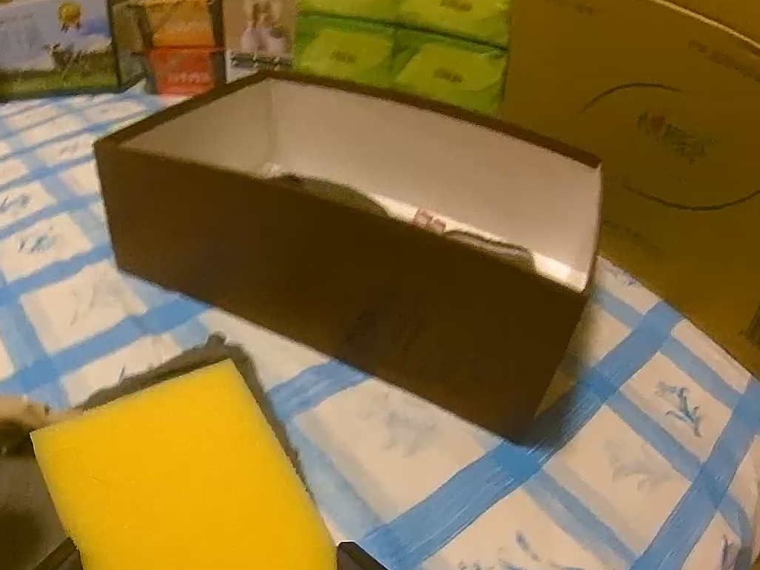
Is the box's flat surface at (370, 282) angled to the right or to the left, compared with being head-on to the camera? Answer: To the left.
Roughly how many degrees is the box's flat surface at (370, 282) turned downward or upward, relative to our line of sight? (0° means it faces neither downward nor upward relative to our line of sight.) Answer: Downward by 32°.
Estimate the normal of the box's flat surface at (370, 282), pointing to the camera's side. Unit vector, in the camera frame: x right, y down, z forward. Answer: [-0.40, 0.49, -0.78]
